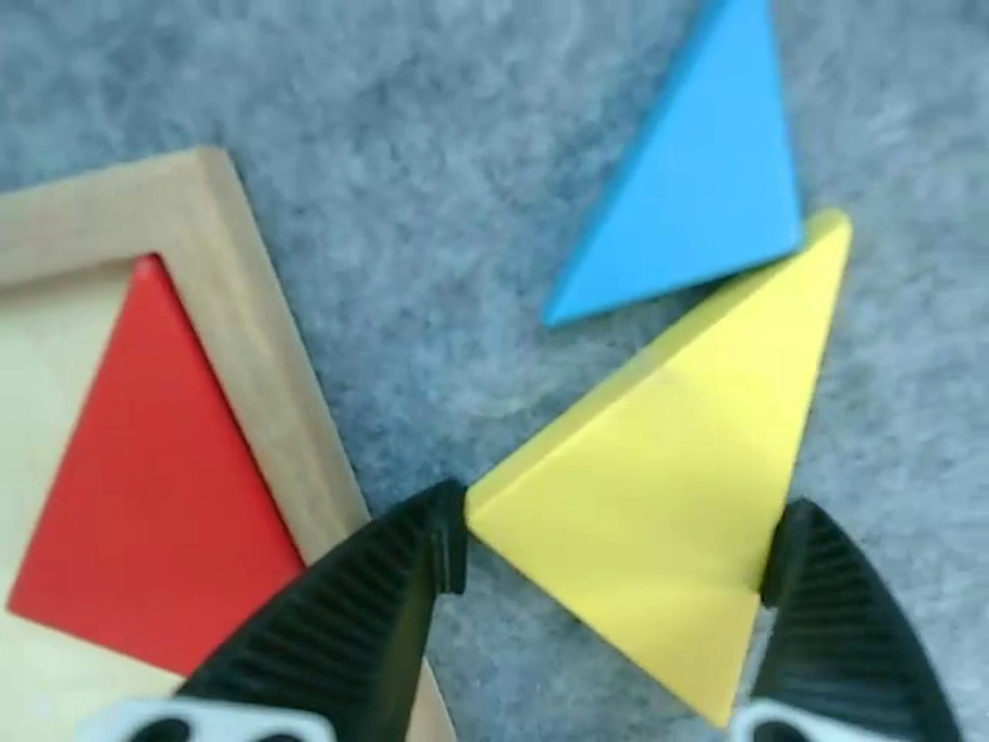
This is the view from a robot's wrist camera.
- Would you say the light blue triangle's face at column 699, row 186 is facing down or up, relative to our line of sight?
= down
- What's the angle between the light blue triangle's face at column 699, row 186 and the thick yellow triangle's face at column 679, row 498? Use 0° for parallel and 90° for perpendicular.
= 2 degrees
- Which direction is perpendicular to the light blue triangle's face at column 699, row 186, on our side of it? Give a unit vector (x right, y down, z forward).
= [-0.03, 0.40, -0.92]
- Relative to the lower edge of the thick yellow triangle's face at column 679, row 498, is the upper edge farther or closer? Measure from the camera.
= closer
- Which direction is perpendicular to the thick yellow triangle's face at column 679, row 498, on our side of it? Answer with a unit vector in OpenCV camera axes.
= [-0.01, 0.44, -0.90]
